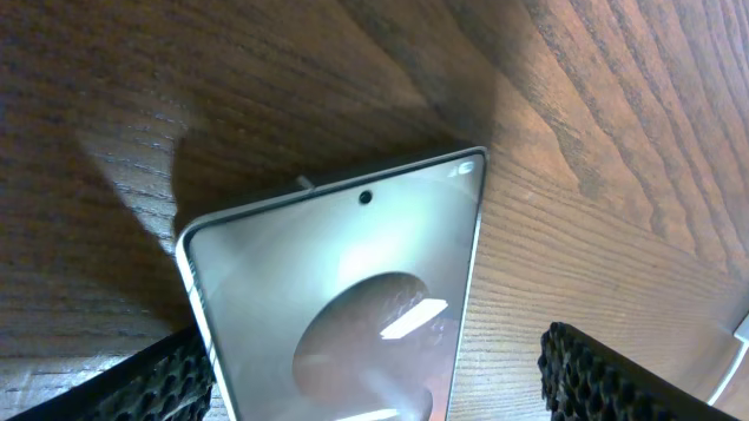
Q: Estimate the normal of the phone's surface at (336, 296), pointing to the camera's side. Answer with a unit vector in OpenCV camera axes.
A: (0.51, 0.40, -0.76)
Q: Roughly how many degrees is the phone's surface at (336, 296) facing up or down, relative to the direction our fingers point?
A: down by 1 degree
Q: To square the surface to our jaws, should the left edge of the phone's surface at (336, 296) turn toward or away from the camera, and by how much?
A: turn it away from the camera by 32 degrees
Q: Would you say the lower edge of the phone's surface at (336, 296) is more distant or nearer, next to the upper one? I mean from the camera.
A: more distant
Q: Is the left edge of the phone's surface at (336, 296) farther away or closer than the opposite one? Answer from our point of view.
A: closer
